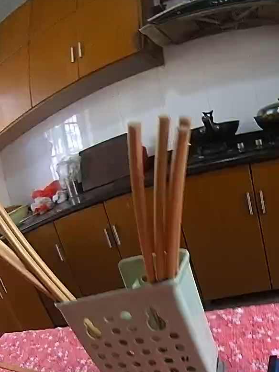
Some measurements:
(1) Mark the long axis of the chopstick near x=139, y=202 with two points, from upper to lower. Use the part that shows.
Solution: x=133, y=122 and x=152, y=282
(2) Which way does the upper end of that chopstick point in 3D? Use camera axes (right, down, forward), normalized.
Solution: x=-0.12, y=-0.87, z=-0.47
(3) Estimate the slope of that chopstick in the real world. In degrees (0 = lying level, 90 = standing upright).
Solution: 65°.
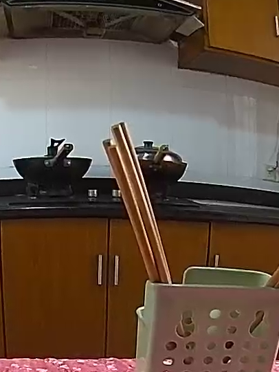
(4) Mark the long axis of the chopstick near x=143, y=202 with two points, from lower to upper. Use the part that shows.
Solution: x=167, y=283 and x=116, y=123
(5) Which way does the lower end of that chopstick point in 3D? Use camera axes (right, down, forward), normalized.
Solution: x=0.29, y=0.95, z=0.14
